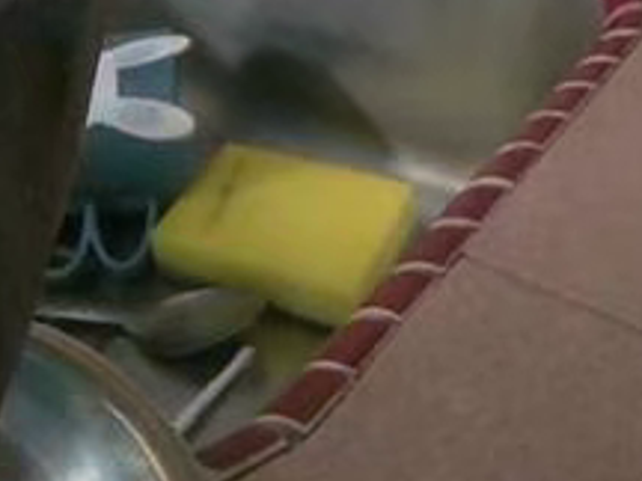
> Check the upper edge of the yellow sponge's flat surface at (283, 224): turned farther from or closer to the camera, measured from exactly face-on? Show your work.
Normal (right, down, forward): [-0.03, -0.68, -0.73]
Result: farther from the camera
